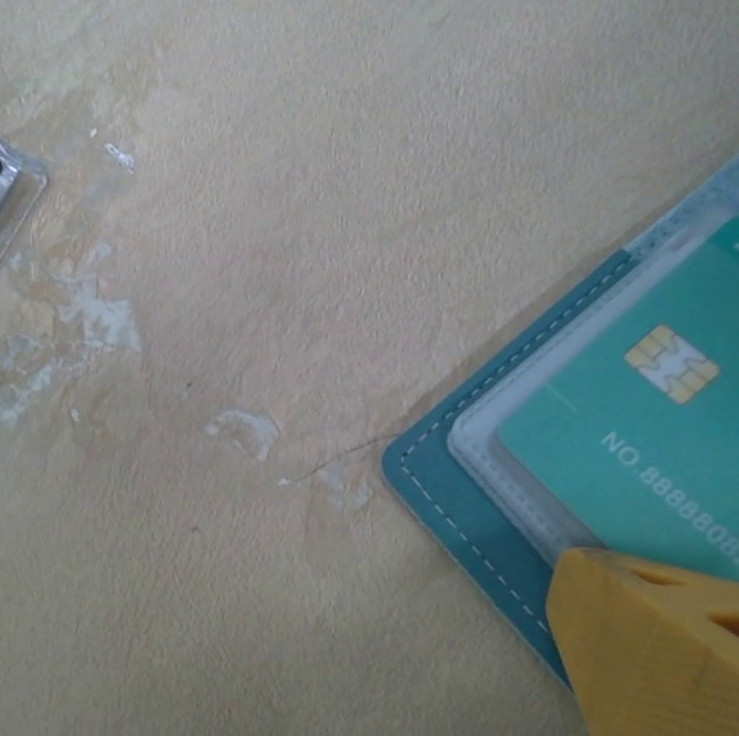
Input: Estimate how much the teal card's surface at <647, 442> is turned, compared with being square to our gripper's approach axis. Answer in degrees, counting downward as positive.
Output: -39
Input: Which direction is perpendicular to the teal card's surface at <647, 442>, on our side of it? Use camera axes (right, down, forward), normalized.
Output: [-0.14, -0.21, -0.97]
